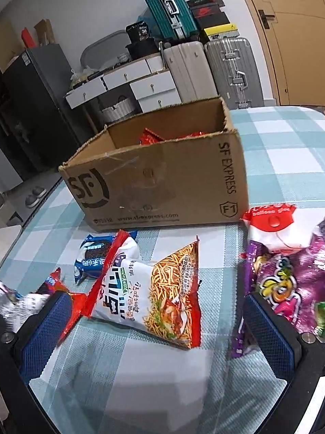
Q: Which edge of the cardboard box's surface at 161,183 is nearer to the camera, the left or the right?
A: The right edge
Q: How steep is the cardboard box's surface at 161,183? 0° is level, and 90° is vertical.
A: 89 degrees
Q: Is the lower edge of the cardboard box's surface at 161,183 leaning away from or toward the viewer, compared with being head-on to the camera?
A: Away from the viewer
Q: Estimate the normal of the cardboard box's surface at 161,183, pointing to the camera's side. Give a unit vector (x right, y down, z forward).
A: x=-0.24, y=0.68, z=-0.69
